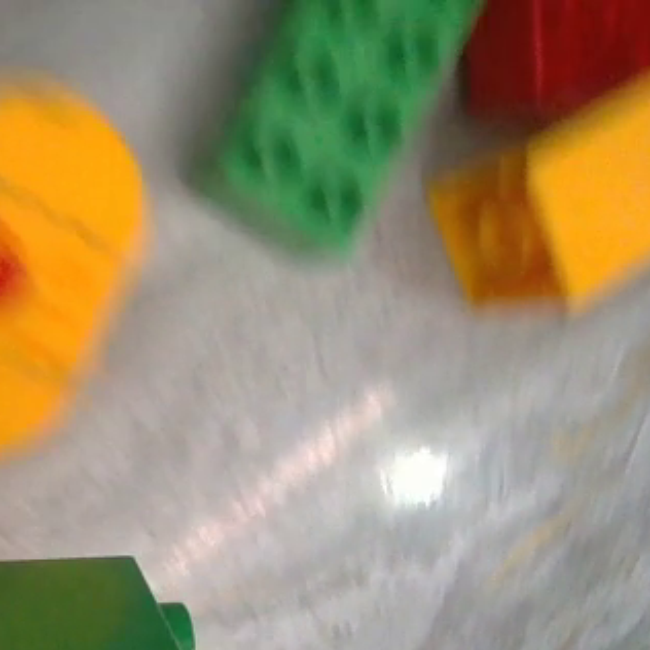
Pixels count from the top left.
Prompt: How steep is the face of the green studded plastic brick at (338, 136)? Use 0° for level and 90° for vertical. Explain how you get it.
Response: Normal (right, down, forward): (0.47, -0.04, -0.88)
Up: (0.50, -0.01, -0.86)
Result: 3 degrees

